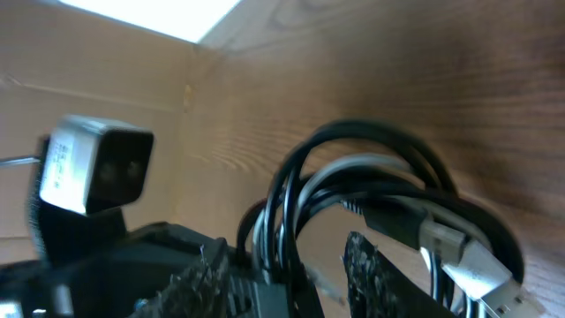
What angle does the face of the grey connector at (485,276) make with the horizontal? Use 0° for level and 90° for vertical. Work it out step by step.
Normal (right, down, forward): (-0.35, -0.27, -0.90)
Up: (-0.84, -0.10, -0.53)
Result: 37 deg
